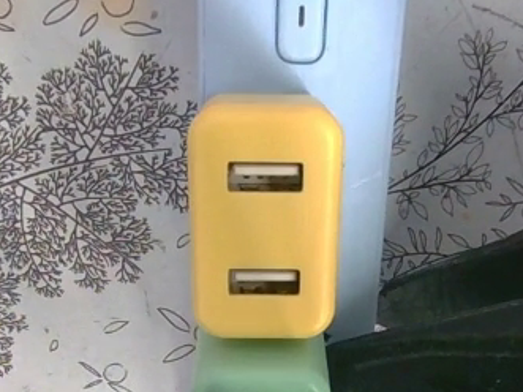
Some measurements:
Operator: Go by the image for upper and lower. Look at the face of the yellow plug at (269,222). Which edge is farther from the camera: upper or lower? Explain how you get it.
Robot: Normal (right, down, forward): [0.01, 0.15, -0.99]
Result: lower
